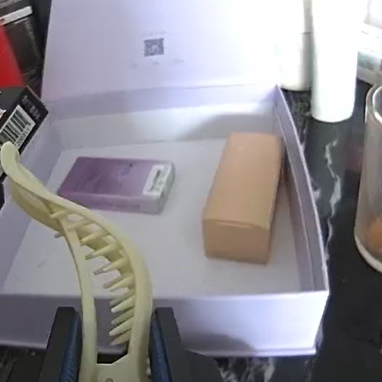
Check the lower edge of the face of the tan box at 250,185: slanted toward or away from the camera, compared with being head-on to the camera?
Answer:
toward the camera
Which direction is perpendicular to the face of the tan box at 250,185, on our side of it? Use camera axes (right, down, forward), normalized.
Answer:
[-0.10, -0.75, -0.65]
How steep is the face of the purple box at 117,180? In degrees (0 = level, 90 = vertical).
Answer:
1°
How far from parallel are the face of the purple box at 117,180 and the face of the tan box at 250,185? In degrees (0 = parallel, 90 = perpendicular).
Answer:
1°
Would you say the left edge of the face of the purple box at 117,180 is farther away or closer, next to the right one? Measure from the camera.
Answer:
farther away
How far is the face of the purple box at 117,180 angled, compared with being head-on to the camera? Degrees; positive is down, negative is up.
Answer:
-50
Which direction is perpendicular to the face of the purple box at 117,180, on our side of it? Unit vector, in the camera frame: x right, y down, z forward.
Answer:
[-0.10, -0.74, -0.67]
